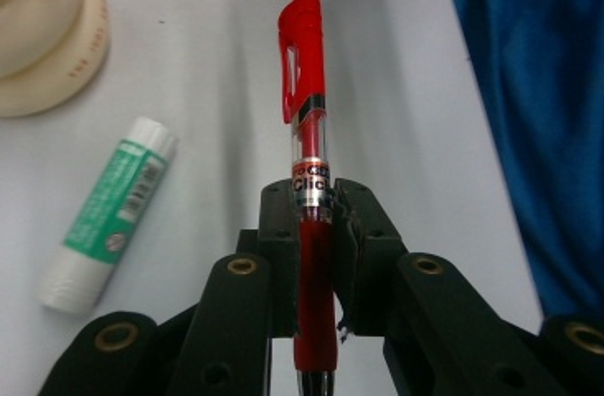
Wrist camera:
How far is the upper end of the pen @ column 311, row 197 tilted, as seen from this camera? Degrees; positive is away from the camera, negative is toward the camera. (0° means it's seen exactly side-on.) 14
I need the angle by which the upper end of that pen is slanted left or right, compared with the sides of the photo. left by 3°
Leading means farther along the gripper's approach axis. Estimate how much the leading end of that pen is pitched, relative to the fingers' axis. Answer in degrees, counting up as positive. 62
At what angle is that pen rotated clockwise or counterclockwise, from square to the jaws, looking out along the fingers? counterclockwise by 2°
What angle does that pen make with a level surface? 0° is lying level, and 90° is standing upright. 1°
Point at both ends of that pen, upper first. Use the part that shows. column 302, row 0 and column 320, row 395
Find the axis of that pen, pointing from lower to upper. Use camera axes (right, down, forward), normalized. [-0.04, -0.98, 0.19]
